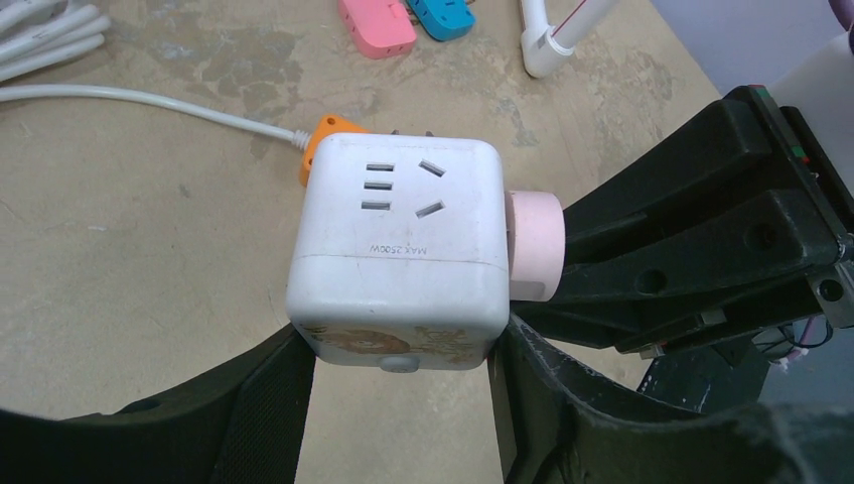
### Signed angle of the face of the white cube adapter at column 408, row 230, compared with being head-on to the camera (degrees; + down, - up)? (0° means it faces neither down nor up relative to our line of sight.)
-27

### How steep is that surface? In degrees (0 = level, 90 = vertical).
22 degrees

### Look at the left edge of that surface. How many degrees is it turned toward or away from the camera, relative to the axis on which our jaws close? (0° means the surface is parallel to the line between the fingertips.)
toward by 2 degrees

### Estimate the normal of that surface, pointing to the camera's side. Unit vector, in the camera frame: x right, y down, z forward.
x=0.04, y=-0.43, z=-0.90

